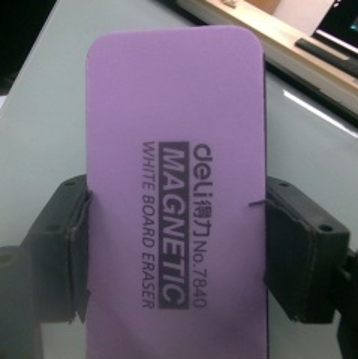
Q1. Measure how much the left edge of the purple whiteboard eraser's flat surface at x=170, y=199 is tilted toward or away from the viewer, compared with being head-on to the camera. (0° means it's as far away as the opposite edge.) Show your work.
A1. Normal (right, down, forward): x=-0.01, y=0.01, z=-1.00
Result: 2 degrees away.

